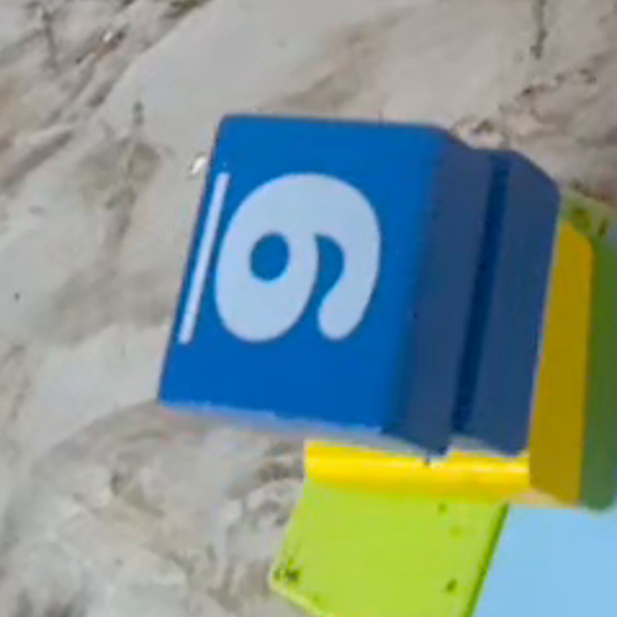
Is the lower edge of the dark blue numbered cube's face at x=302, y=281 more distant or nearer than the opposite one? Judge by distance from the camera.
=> Nearer
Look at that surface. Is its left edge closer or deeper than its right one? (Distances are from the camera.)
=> Deeper
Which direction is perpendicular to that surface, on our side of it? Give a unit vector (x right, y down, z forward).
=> [-0.49, -0.23, -0.84]
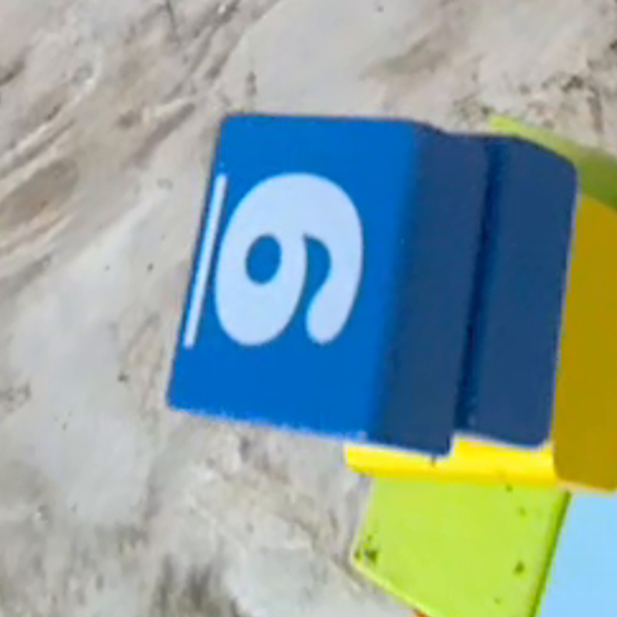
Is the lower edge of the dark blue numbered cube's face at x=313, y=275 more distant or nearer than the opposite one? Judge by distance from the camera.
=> Nearer
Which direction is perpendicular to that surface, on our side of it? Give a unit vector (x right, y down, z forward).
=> [-0.62, -0.17, -0.77]
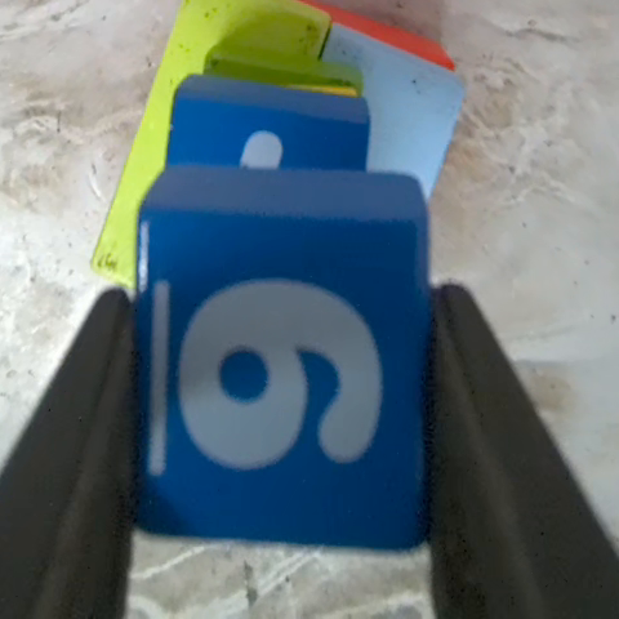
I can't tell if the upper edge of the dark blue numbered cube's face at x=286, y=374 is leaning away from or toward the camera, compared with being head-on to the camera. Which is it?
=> Toward
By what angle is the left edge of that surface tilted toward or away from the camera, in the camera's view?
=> Away by 2°
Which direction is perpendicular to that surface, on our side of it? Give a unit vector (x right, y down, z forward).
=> [-0.01, 0.30, -0.95]
